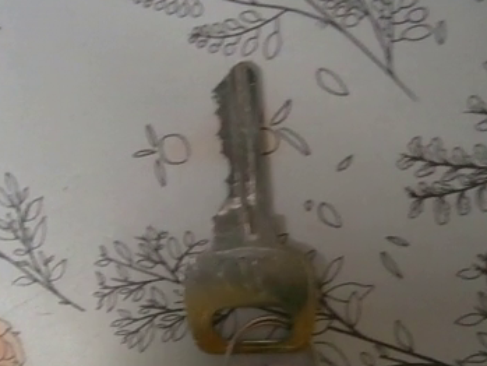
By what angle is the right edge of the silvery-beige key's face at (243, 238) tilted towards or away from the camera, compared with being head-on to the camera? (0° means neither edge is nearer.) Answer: towards by 7°
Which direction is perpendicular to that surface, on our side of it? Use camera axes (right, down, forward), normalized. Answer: x=-0.12, y=0.01, z=-0.99
